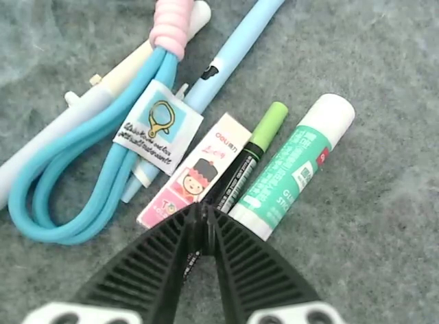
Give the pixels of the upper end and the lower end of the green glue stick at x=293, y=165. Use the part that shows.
x=342, y=97 and x=247, y=229
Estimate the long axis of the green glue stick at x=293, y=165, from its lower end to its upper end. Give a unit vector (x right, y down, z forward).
(0.60, -0.75, 0.28)
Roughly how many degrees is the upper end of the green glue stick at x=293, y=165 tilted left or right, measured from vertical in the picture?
right by 36°
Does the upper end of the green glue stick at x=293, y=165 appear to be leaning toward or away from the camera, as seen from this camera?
away from the camera
